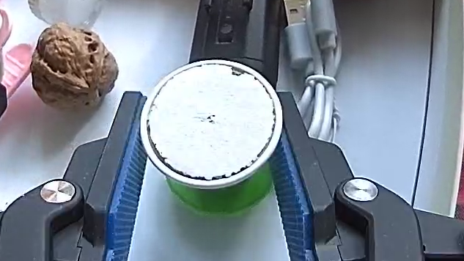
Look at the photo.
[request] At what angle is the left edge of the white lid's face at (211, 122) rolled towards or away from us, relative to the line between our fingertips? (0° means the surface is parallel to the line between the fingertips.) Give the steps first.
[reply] Normal (right, down, forward): [-0.07, -0.41, -0.91]
Line between the fingertips: [1.00, -0.01, 0.07]
Result: away by 7 degrees
